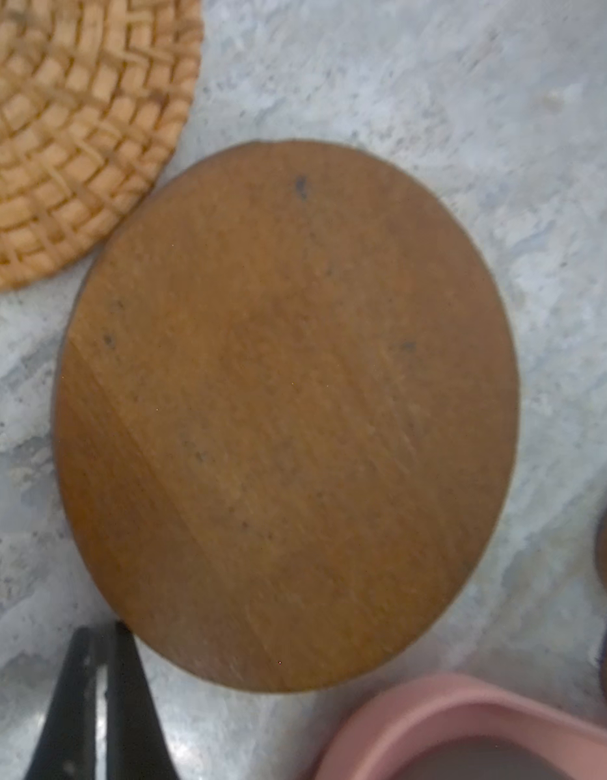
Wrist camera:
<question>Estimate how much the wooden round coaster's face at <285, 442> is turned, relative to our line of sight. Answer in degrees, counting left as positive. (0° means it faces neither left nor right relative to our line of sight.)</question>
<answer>-31</answer>
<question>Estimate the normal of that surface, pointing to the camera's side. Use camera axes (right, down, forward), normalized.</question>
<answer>(0.55, 0.07, -0.83)</answer>
